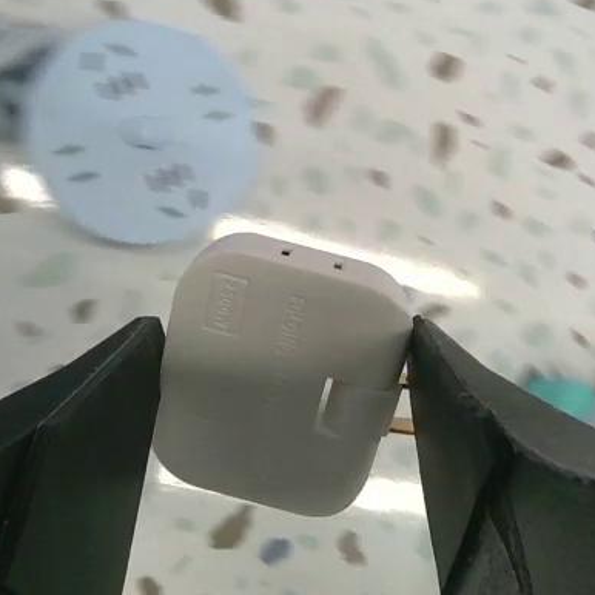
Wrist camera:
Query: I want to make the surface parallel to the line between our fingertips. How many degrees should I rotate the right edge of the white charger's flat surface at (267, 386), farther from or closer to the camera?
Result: turn it 4 deg farther from the camera
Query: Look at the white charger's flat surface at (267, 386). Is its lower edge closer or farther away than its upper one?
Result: farther away
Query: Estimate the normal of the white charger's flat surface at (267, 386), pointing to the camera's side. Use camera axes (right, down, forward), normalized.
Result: x=-0.09, y=0.31, z=-0.95
